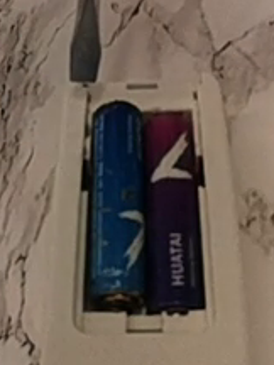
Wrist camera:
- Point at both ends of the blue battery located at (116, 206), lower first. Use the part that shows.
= (117, 311) and (117, 102)
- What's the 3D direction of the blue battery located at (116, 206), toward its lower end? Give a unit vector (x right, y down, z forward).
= x=0.02, y=0.84, z=-0.54
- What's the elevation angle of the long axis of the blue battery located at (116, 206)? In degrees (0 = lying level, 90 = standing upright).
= 1°
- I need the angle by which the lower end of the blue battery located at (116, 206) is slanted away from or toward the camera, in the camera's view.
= Toward by 31°
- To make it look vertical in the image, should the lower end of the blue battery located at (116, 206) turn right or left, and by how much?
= 0°
